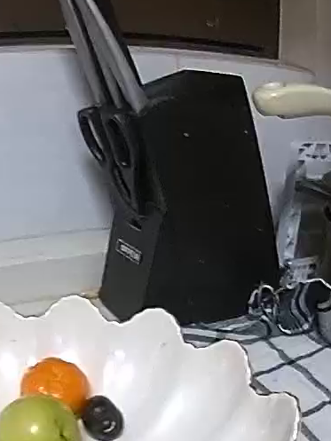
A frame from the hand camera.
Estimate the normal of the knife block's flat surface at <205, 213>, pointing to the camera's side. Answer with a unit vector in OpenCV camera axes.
x=0.48, y=0.28, z=-0.83

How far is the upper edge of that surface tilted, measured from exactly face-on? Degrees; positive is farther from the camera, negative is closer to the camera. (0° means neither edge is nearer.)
-19

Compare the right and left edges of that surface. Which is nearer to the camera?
The left edge.

